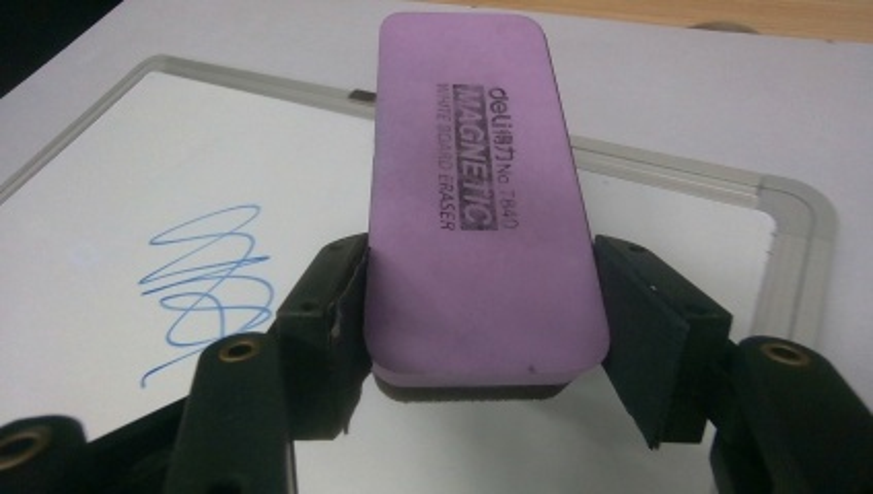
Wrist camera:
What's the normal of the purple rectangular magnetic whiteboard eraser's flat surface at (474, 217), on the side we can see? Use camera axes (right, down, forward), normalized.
[0.03, -0.46, -0.89]
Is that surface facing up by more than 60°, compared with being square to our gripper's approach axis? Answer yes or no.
No.
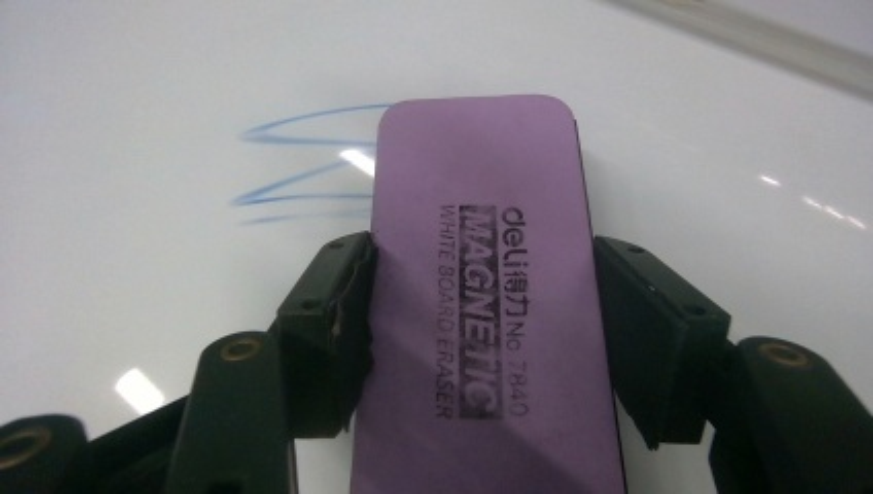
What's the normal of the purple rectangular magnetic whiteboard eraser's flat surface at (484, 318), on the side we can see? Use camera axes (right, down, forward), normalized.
[-0.09, -0.39, -0.92]
